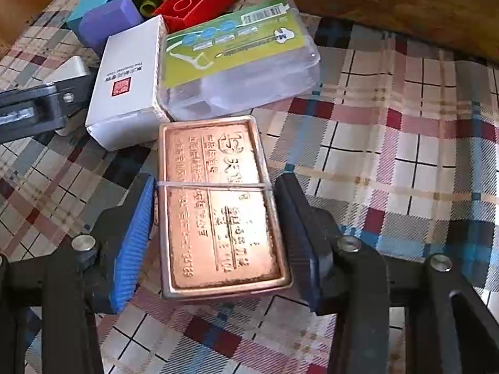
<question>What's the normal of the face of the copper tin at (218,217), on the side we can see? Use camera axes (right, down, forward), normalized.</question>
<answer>x=-0.01, y=-0.45, z=-0.89</answer>
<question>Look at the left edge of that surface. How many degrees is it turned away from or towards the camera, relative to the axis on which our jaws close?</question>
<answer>away by 6 degrees</answer>
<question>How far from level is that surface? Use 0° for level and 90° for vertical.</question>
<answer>14 degrees</answer>
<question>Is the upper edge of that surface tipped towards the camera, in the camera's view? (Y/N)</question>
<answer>N</answer>
